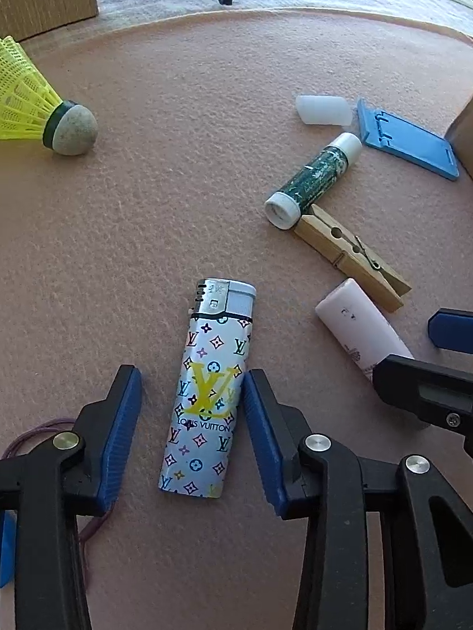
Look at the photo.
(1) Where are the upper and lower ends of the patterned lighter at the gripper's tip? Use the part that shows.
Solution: x=228, y=279 and x=189, y=497
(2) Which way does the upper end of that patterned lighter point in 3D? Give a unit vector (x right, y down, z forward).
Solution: [0.15, -0.96, 0.23]
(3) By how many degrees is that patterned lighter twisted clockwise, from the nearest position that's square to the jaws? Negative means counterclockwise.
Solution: 12
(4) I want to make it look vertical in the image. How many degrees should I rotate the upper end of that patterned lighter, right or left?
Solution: turn it left by 10°
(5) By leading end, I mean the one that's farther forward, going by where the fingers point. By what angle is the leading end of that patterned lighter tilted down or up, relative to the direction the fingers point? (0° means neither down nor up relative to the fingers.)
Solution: up by 58°
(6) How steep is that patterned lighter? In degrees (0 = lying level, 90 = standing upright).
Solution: 3°
